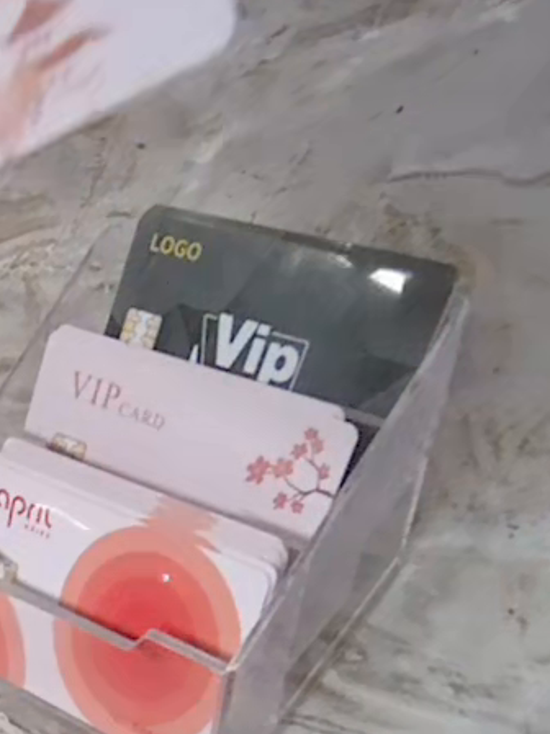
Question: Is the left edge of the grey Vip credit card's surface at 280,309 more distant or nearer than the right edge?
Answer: more distant

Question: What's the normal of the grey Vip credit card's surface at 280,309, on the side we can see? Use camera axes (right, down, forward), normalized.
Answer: x=-0.37, y=-0.13, z=-0.92

